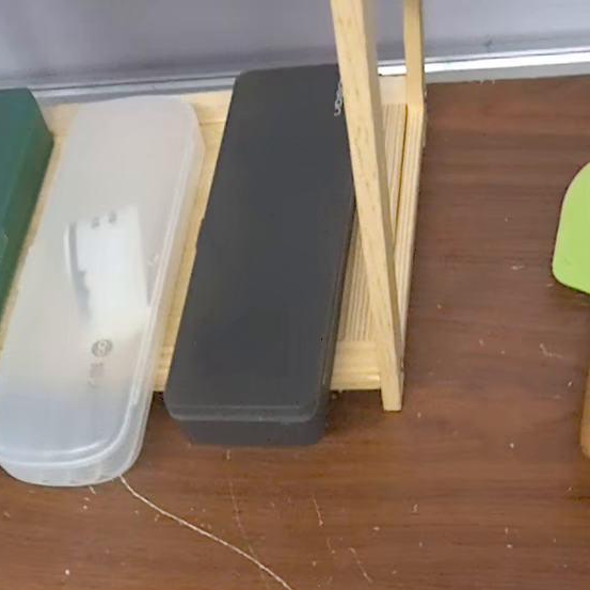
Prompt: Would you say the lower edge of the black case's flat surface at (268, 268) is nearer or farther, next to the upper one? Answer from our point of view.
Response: nearer

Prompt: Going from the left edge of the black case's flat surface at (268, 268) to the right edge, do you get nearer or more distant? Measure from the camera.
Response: nearer

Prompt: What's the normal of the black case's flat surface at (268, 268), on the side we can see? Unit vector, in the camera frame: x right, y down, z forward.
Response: x=-0.15, y=-0.72, z=-0.67

